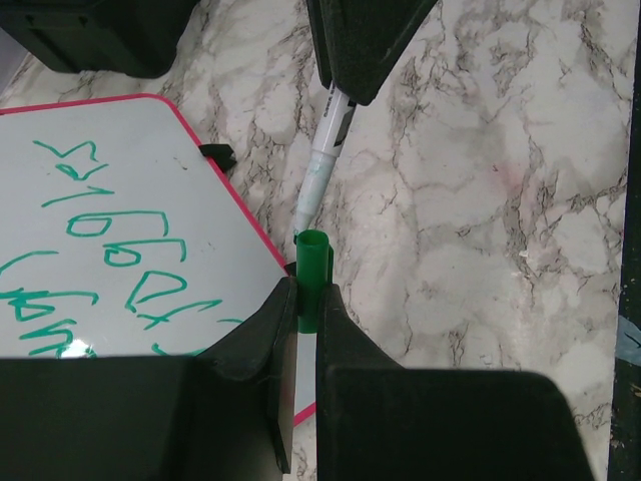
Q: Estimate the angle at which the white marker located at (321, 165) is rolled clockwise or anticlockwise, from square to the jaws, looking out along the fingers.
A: clockwise by 21°
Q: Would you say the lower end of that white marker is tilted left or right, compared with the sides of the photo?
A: left
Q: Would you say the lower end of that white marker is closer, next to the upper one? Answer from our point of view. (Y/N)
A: N
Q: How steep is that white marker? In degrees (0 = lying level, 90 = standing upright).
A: 34°
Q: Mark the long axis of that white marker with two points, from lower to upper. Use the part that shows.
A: (297, 236) and (346, 88)
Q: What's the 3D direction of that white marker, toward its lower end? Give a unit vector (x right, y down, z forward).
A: [-0.31, 0.89, 0.32]
